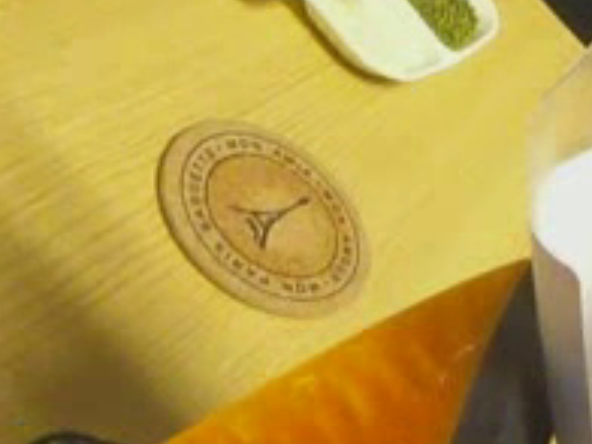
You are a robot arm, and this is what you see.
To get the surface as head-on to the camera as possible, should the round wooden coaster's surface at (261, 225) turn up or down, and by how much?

turn it 31° down

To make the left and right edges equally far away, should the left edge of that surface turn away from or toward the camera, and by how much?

turn it 30° away from the camera

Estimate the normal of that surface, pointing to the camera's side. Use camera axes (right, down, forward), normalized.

x=0.47, y=-0.47, z=-0.75

